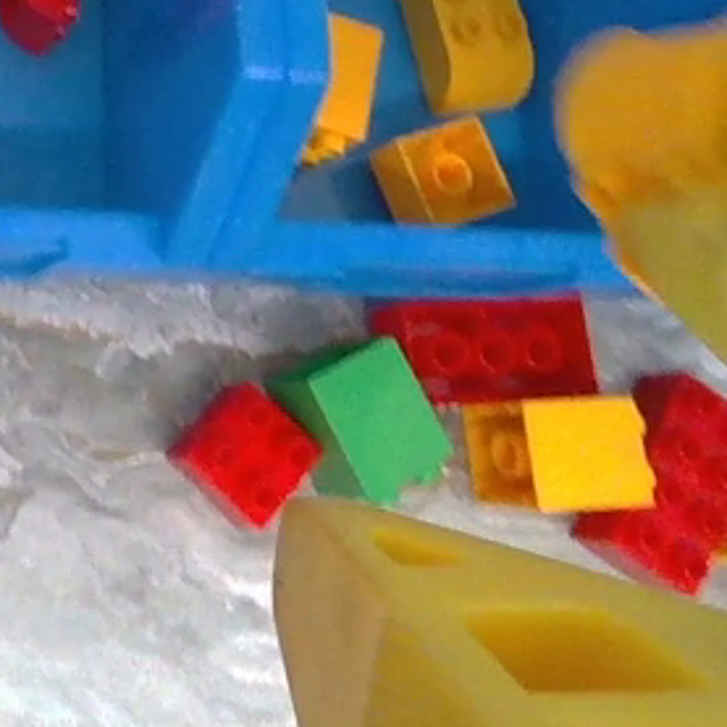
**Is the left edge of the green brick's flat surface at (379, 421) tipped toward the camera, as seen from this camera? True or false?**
true

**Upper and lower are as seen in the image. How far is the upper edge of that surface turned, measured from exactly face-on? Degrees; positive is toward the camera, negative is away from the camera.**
-2

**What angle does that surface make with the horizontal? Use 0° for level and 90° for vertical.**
1 degree

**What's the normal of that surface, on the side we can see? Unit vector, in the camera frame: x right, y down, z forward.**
x=0.46, y=-0.08, z=-0.88

